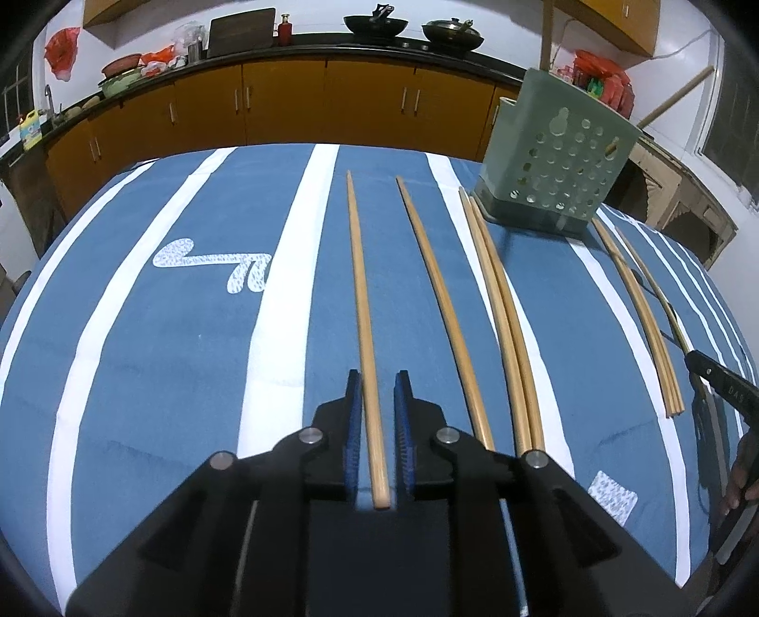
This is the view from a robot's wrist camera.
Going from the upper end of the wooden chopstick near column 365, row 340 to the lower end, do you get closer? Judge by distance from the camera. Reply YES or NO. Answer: YES
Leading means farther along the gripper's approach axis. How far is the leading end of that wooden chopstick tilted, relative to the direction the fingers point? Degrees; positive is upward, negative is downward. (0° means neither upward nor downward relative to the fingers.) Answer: 36
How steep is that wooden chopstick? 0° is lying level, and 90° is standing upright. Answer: 1 degree.
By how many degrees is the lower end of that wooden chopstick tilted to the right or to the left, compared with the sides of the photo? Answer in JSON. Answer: {"direction": "right", "degrees": 6}
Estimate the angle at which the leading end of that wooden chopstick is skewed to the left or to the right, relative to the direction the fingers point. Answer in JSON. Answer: {"direction": "left", "degrees": 7}
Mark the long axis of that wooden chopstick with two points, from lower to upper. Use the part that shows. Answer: column 383, row 509 and column 350, row 170
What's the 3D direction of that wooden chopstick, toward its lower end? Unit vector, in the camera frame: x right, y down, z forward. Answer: [0.11, 0.77, -0.62]
